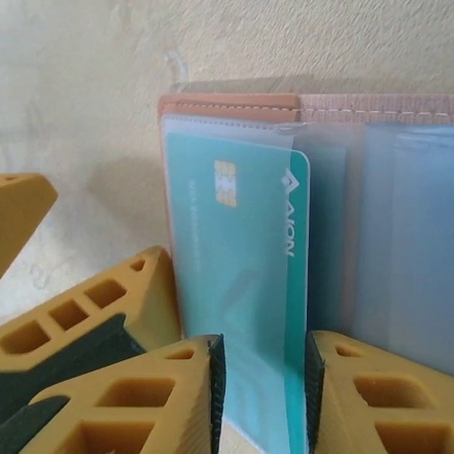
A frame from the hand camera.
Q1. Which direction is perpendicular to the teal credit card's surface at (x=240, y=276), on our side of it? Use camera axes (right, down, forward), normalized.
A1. (-0.77, 0.25, -0.58)

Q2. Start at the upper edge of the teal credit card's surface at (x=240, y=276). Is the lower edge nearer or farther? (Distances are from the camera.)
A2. farther

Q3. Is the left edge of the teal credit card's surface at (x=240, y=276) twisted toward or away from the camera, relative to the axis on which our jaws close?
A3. away

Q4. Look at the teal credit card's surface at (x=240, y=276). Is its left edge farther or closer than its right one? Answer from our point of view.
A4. farther

